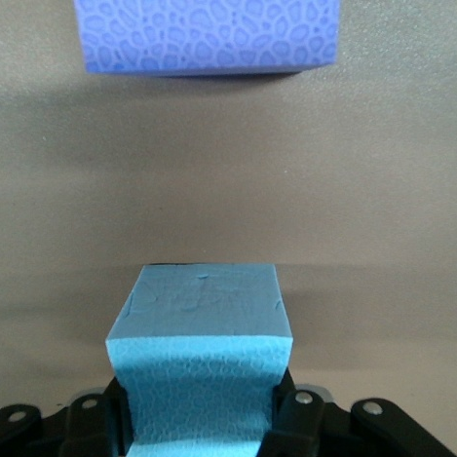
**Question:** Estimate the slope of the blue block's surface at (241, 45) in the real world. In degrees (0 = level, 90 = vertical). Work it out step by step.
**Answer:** Normal (right, down, forward): (-0.11, 0.44, -0.89)
Up: (-0.06, 0.35, -0.94)
Result: 7°

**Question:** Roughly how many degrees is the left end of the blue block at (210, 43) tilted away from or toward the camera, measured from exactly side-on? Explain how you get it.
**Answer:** Ends: left (80, 44); right (336, 43)
Axis, right to left (right, down, forward): (-1.00, -0.03, 0.08)
Result: 8° away

